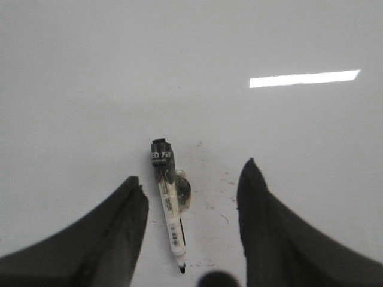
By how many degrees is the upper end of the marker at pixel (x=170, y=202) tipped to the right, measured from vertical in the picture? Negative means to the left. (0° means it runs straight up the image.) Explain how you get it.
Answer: Ends: upper (x=159, y=138); lower (x=182, y=273)
Result: -10
